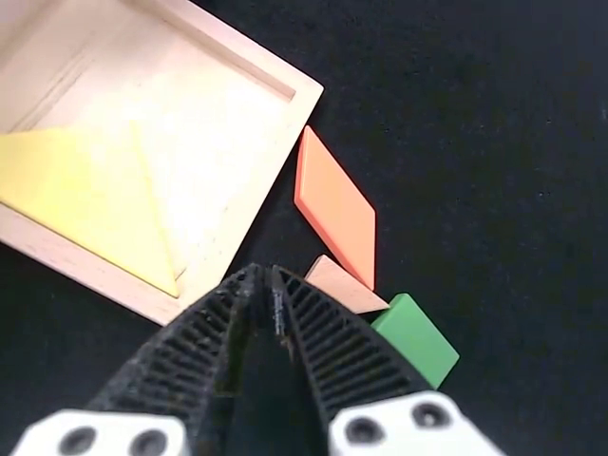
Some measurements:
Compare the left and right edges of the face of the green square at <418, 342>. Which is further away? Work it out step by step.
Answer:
Normal (right, down, forward): x=0.33, y=-0.25, z=-0.91
Result: right
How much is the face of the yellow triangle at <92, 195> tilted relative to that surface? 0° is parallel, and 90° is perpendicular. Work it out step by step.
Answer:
Normal (right, down, forward): x=0.33, y=-0.27, z=-0.90
Other normal: x=0.33, y=-0.25, z=-0.91
Result: 1 deg
